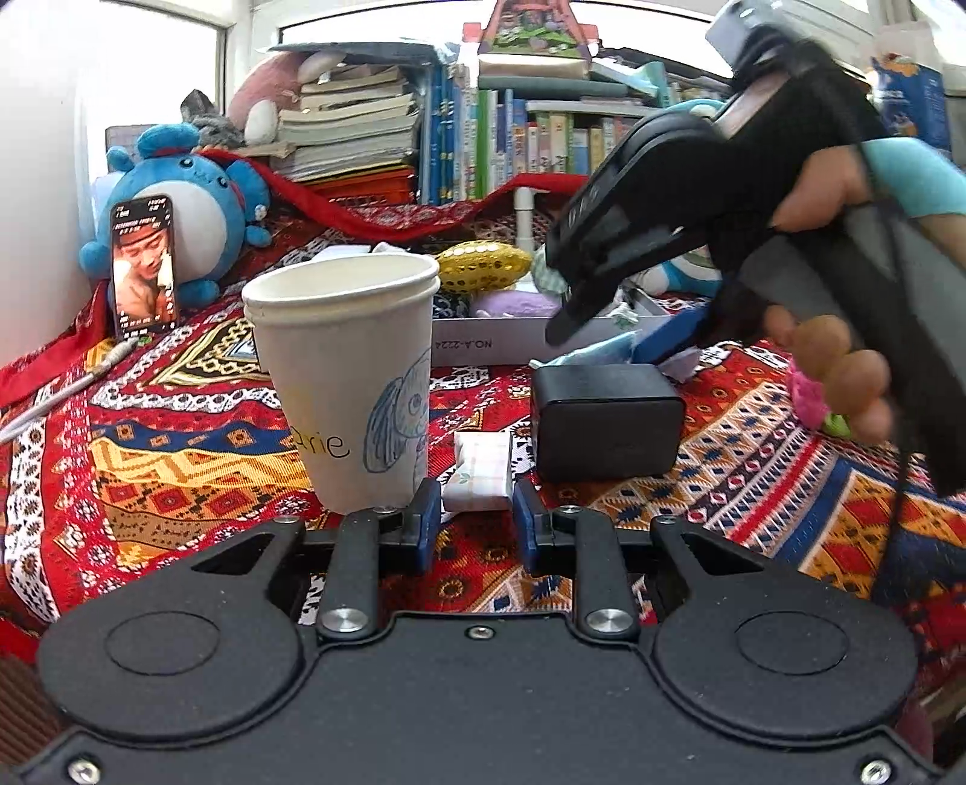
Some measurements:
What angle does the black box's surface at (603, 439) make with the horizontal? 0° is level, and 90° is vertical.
85 degrees

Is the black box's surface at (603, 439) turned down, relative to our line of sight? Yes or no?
yes

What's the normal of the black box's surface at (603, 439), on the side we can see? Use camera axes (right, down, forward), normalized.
x=-0.02, y=0.39, z=-0.92

